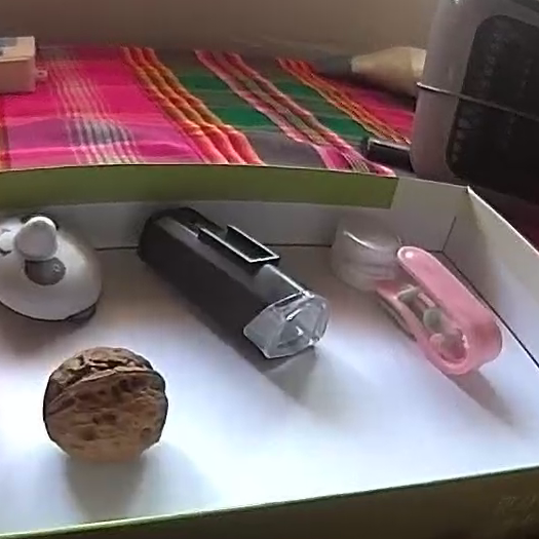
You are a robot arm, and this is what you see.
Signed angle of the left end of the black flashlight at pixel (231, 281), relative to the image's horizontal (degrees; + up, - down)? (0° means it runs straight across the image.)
38
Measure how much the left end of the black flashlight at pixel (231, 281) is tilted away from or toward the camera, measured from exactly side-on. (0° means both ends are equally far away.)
33° away
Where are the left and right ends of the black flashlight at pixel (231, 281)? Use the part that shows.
(147, 218) and (313, 348)
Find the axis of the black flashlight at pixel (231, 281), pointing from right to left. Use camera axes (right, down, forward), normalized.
(-0.69, -0.52, 0.50)
